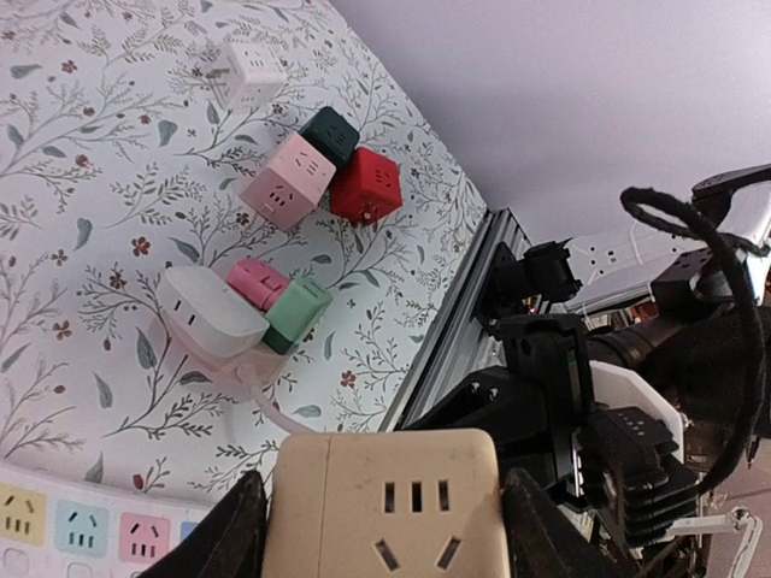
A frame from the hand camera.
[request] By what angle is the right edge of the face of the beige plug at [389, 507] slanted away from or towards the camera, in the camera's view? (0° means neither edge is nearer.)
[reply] 1° away.
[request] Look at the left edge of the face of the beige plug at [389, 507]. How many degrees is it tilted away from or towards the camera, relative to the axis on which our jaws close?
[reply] 0°.
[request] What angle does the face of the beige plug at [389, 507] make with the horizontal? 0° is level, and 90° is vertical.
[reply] 44°.
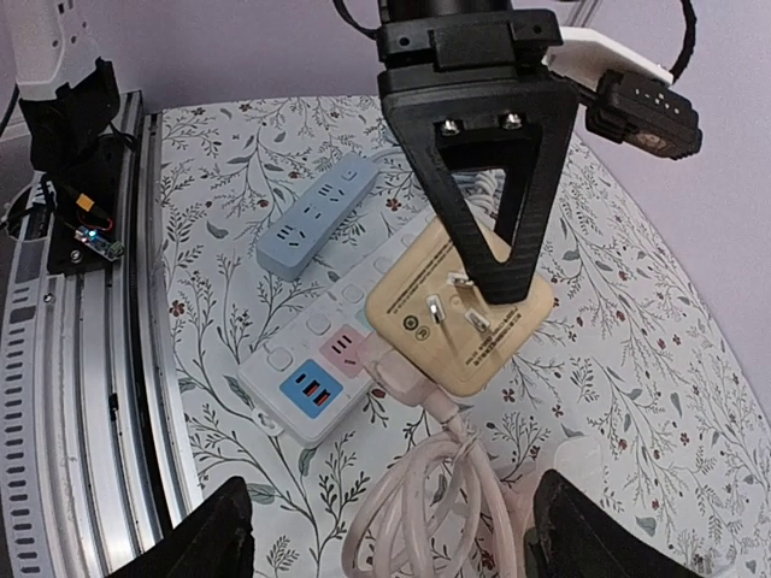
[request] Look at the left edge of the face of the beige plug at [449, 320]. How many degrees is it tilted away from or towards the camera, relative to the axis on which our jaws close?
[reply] 6° away.
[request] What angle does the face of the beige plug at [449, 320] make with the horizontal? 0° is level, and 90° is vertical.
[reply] 44°.
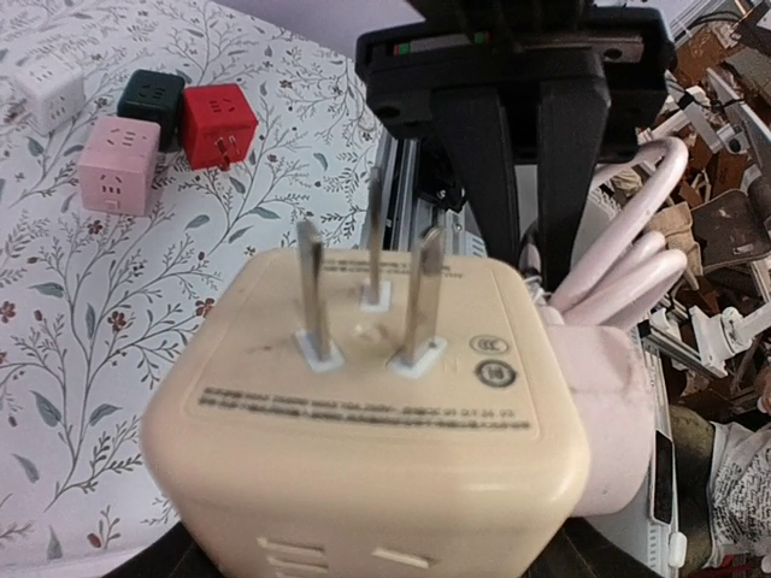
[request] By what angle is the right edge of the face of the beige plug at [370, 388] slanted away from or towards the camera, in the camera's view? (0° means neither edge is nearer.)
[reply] 0°.
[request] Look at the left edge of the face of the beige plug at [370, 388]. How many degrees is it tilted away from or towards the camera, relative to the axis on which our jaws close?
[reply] 1° towards.
